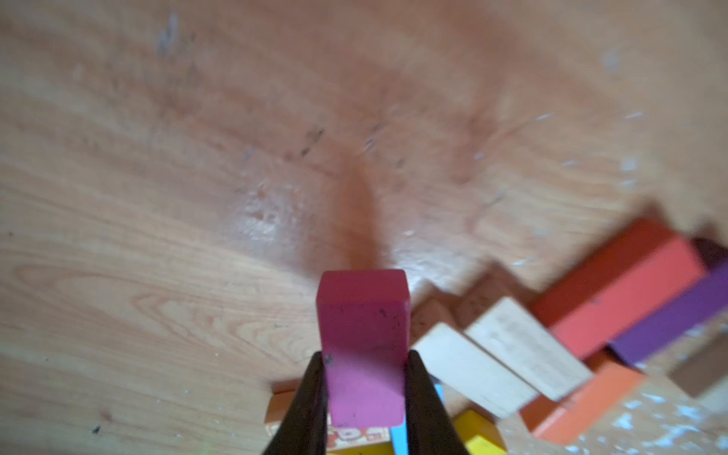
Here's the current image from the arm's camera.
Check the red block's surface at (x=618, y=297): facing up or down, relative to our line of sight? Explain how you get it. Normal (right, down, forward): [0.05, 0.41, -0.91]
Result: Down.
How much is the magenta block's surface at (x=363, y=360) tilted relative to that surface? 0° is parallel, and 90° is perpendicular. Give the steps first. Normal (right, down, forward): [0.03, 0.41, -0.91]
Other normal: [0.05, 0.41, -0.91]
Result: 1 degree.
